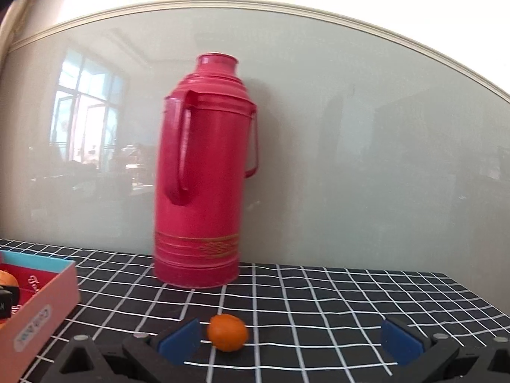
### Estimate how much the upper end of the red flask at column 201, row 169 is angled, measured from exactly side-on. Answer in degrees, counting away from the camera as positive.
-4

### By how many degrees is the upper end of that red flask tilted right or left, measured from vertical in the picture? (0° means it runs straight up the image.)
Right by 5°

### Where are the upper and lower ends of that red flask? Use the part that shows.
column 217, row 53 and column 197, row 287

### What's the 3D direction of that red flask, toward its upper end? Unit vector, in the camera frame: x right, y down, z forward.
[0.10, -0.99, -0.13]

